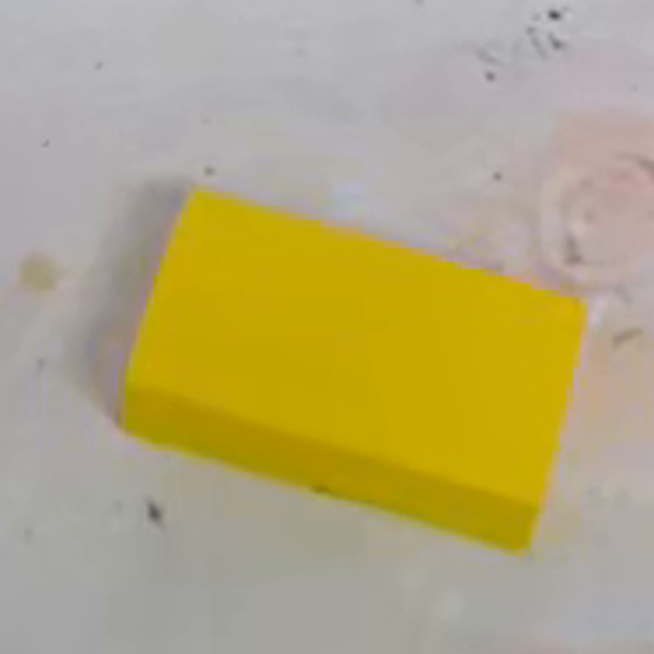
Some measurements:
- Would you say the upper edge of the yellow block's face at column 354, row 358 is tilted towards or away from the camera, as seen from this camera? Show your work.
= Normal (right, down, forward): (0.02, -0.41, -0.91)
Result: Away from the camera
